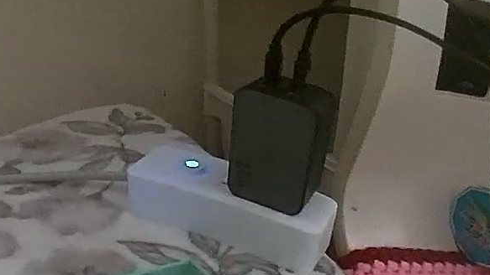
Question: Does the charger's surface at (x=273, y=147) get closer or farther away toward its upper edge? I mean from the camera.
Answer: Closer

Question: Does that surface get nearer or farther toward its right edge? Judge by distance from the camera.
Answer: Nearer

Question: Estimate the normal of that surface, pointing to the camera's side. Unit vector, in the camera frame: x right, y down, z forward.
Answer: x=-0.35, y=0.35, z=-0.87

